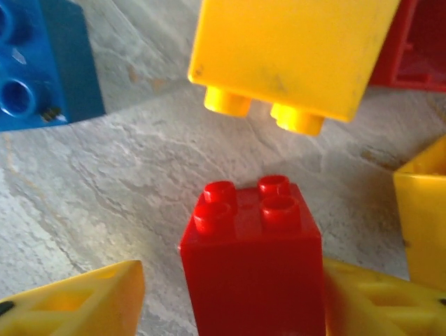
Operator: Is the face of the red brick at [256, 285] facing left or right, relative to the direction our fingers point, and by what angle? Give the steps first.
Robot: Normal (right, down, forward): x=-0.05, y=0.35, z=-0.93
Fingers: x=0.00, y=-0.43, z=0.91
Result: left by 3°
